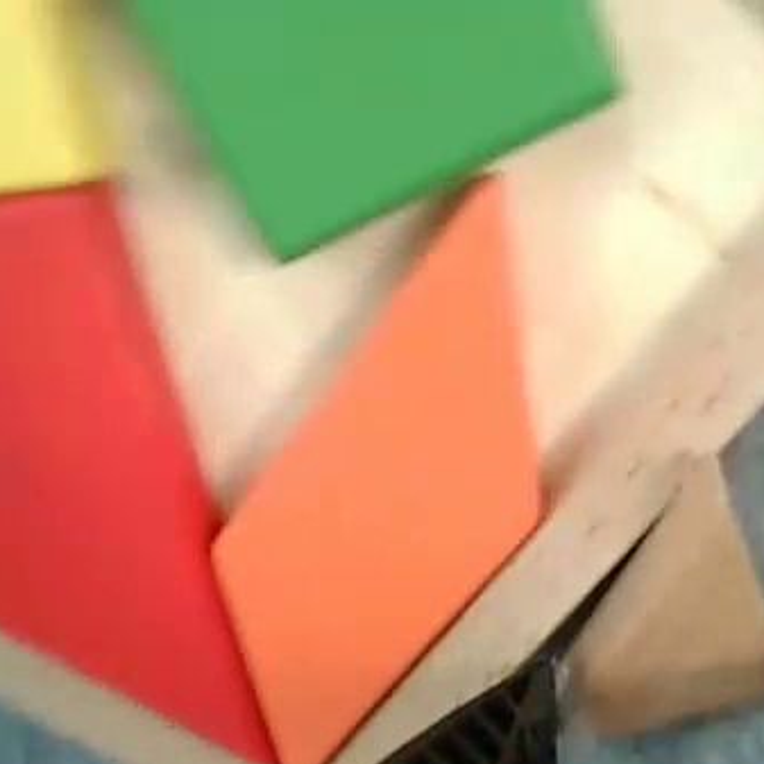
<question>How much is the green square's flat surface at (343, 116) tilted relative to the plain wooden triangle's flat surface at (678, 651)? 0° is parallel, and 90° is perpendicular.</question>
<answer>16 degrees</answer>
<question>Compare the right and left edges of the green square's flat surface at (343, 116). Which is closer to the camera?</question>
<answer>right</answer>
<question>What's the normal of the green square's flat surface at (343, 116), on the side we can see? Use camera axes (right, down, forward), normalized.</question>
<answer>[-0.20, 0.29, -0.94]</answer>
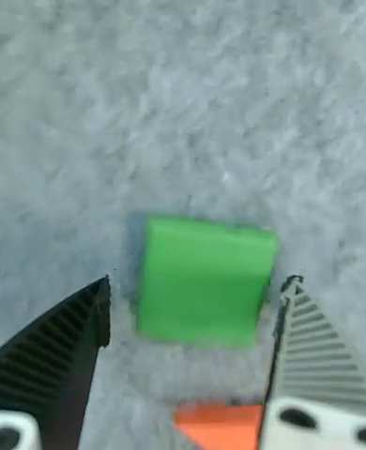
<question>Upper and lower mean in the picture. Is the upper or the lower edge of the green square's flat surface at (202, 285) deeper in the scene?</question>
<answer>lower</answer>
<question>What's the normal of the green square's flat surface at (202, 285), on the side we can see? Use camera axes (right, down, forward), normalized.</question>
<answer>[0.00, 0.30, -0.95]</answer>
